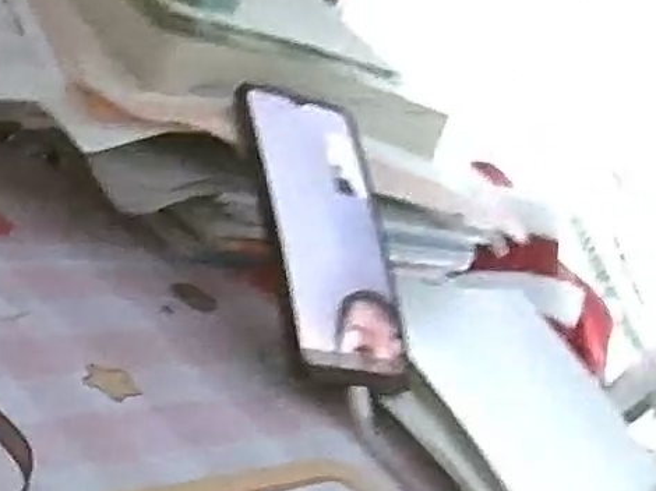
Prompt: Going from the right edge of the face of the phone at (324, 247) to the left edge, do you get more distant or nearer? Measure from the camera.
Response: nearer

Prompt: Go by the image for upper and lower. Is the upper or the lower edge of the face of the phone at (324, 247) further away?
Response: the upper edge

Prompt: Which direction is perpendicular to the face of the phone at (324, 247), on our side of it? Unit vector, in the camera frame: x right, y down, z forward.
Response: x=0.60, y=-0.42, z=-0.68

